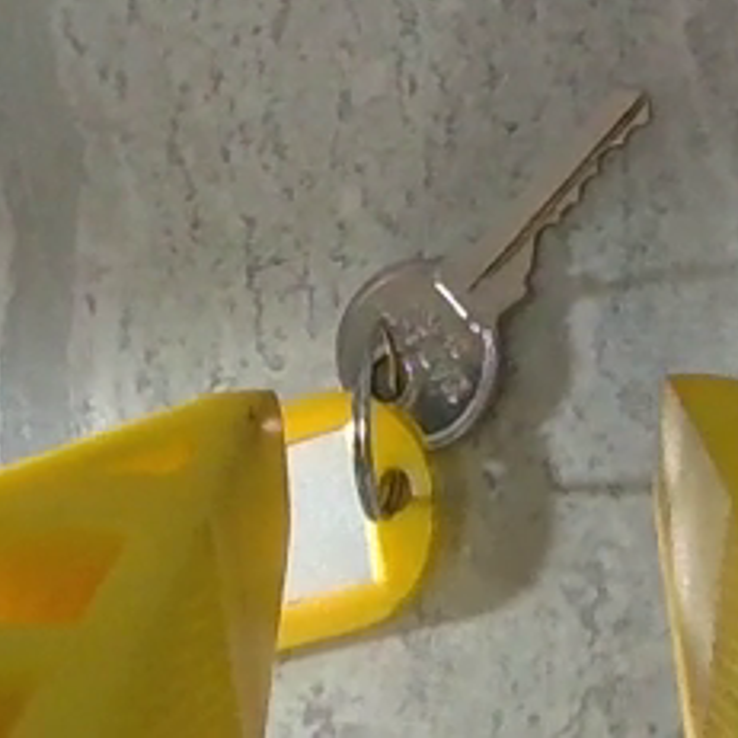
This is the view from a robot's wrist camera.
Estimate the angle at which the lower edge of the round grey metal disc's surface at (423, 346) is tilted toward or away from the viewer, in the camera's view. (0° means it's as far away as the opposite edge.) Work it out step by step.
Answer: Normal (right, down, forward): [-0.45, -0.11, -0.89]
Result: 8 degrees toward the viewer
